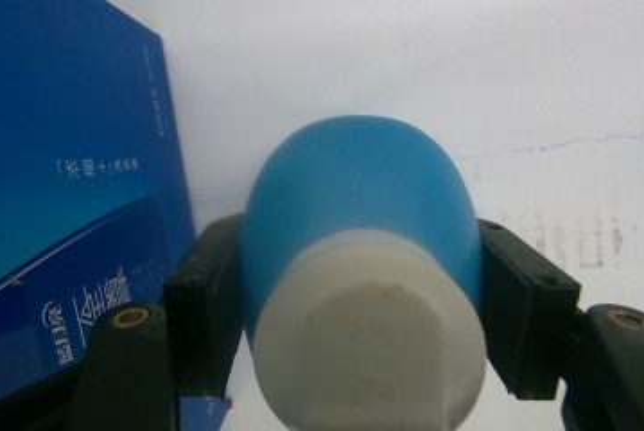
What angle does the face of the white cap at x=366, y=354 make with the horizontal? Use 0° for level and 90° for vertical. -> 7 degrees.
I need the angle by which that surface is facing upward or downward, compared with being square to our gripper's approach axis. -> 14 degrees upward.
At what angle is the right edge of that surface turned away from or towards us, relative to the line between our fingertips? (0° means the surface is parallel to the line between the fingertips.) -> 4 degrees towards us.
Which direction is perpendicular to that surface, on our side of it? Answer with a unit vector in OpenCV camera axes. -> x=-0.05, y=0.06, z=-1.00
